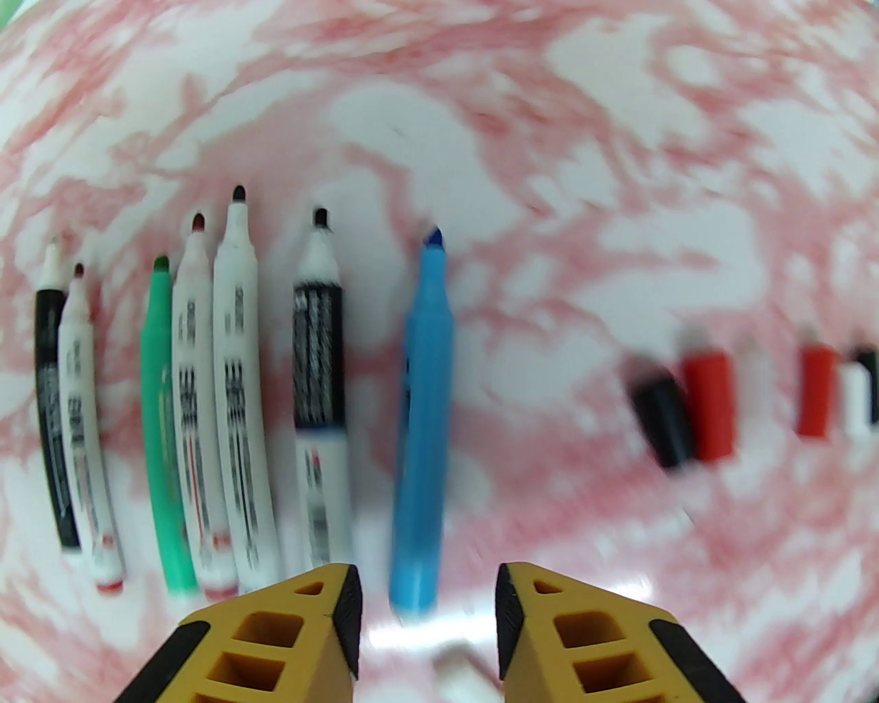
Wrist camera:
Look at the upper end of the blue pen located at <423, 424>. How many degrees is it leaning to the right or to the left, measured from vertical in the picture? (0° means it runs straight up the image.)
right by 3°
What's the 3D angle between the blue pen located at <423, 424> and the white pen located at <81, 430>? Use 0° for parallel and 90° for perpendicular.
9°
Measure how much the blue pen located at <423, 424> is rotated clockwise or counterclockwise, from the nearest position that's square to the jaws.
CW by 4°
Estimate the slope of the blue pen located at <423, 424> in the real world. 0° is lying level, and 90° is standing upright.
2°
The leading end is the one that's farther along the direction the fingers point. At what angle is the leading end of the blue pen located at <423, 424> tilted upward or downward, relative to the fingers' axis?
up by 58°
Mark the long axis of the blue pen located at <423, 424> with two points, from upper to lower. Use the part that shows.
<434, 228> and <412, 616>
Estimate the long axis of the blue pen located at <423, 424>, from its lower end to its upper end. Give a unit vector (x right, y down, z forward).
(0.05, -0.99, 0.09)
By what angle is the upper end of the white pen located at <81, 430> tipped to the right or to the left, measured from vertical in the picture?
left by 6°
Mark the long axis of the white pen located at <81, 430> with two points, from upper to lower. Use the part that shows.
<78, 263> and <115, 592>
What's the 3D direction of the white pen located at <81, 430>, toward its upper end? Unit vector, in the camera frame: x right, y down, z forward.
(-0.11, -0.99, 0.07)
